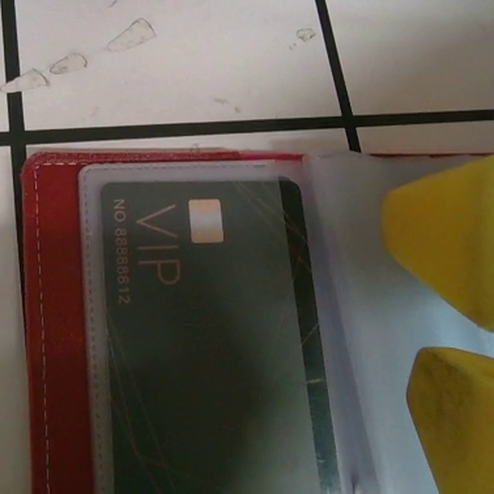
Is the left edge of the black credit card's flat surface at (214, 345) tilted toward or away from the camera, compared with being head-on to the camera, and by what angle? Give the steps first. Normal (right, down, forward): x=0.40, y=-0.13, z=-0.91
Result: Toward the camera by 20°
